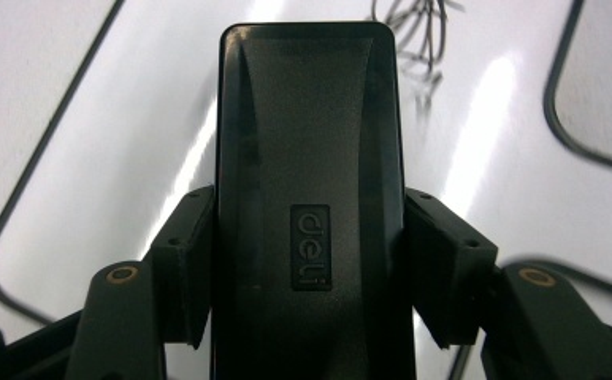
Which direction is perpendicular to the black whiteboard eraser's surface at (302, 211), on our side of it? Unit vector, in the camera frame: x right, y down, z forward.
(0.06, -0.17, -0.98)
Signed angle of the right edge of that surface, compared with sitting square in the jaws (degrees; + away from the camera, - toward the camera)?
-2
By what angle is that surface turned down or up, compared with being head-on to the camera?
up by 6 degrees
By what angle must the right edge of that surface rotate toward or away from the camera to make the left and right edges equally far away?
turn it toward the camera by 3 degrees
